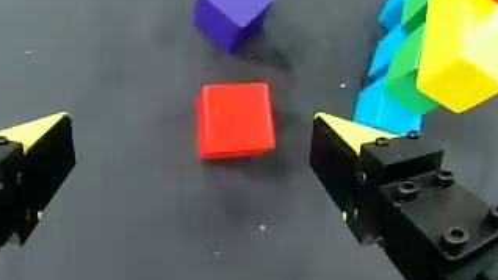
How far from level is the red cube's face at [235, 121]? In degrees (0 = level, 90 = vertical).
1 degree
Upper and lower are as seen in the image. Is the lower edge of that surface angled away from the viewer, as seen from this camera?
No
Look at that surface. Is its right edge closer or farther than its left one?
Farther
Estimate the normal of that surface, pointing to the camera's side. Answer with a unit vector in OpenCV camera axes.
(0.21, -0.16, -0.96)
